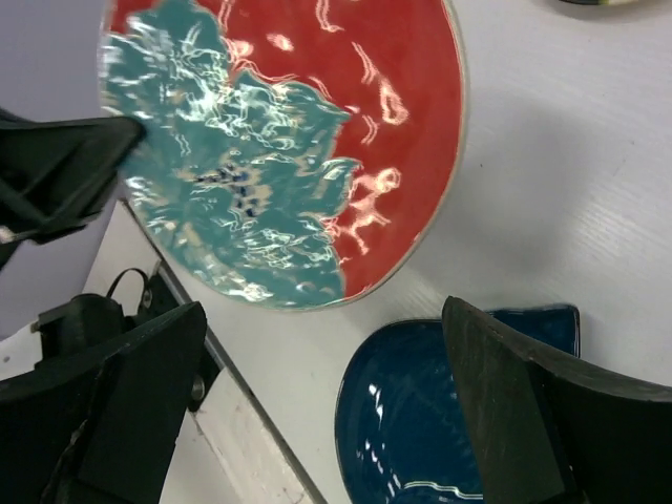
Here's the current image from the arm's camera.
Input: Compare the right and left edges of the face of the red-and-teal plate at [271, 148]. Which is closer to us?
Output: right
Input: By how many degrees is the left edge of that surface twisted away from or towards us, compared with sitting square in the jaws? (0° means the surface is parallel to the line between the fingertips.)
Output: away by 27 deg
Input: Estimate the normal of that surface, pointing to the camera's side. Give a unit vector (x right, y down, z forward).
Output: (-0.46, 0.21, -0.86)
